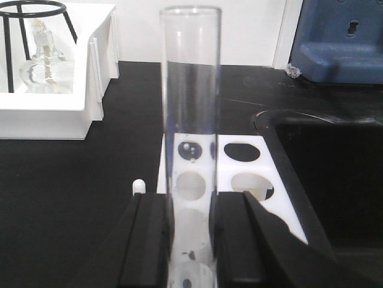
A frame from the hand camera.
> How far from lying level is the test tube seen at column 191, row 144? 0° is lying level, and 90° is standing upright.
76°
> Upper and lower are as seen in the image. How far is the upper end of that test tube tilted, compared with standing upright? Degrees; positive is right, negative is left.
-2
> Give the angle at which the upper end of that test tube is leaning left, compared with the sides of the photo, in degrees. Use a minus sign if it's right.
-1
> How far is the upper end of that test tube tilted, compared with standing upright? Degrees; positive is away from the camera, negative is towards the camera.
14
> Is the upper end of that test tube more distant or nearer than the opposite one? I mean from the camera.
nearer
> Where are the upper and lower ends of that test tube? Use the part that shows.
column 194, row 6 and column 188, row 287
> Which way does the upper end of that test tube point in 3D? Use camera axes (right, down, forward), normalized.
x=0.02, y=-0.93, z=-0.36
